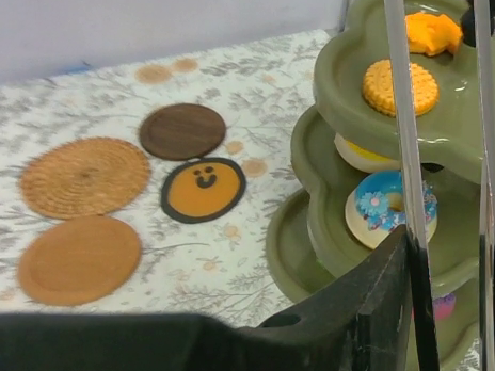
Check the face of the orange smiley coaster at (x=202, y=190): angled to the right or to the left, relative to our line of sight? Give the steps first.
Normal (right, down, forward): [-0.08, -0.62, -0.78]
Result: Left
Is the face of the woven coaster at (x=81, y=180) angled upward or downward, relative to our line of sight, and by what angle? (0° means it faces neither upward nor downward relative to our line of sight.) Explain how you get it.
Normal (right, down, forward): [-0.08, -0.62, -0.78]
Result: 41° up
